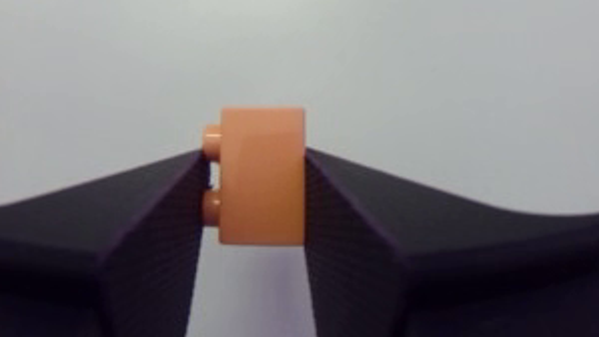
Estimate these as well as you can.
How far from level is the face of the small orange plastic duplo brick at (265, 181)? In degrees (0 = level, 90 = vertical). 5°
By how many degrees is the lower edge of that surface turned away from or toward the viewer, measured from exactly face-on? 0°
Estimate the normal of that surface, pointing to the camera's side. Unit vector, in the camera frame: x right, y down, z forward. x=0.08, y=-0.02, z=-1.00
